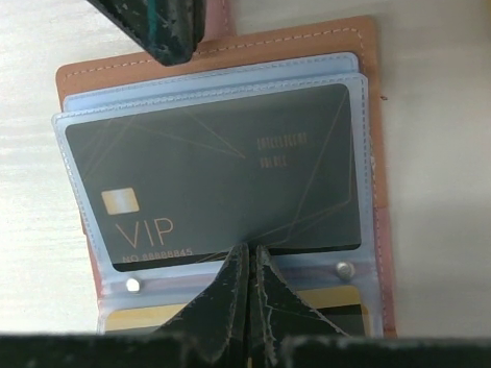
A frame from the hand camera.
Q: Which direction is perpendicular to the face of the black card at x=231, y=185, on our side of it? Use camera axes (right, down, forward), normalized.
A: (-0.10, 0.37, -0.92)
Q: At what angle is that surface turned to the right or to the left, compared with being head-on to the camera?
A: left by 8 degrees
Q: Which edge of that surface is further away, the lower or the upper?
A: lower
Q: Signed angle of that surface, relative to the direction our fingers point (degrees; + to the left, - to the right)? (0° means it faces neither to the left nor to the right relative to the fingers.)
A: 5
